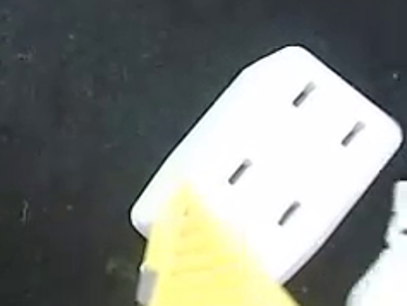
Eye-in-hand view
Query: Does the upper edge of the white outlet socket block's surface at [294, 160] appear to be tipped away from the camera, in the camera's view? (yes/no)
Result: yes
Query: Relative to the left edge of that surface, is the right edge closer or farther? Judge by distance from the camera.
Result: farther
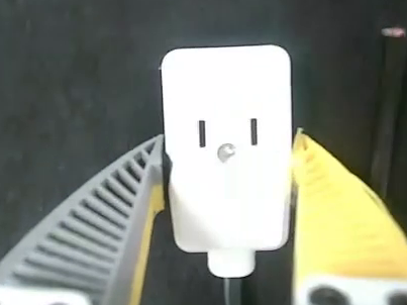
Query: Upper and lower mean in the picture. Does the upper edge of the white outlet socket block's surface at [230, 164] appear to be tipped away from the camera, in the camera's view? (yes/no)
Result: no
